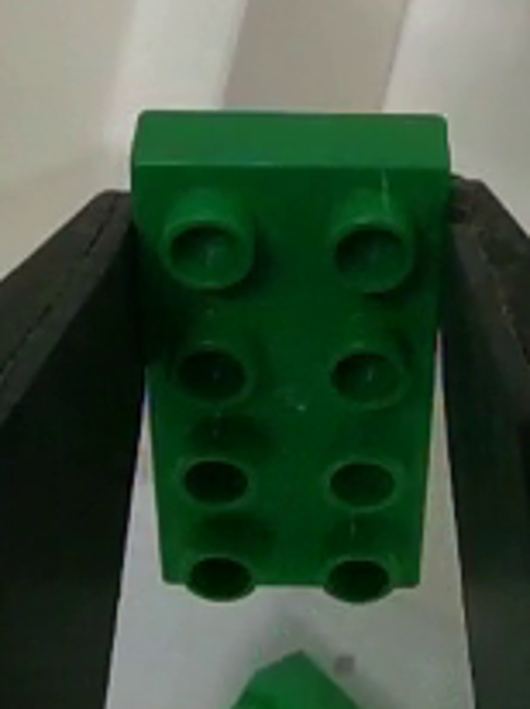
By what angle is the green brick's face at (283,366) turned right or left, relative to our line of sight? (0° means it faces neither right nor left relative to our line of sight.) 1° left
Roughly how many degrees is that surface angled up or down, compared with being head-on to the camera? 38° down
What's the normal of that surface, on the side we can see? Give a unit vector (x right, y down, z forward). [-0.03, 0.61, -0.79]
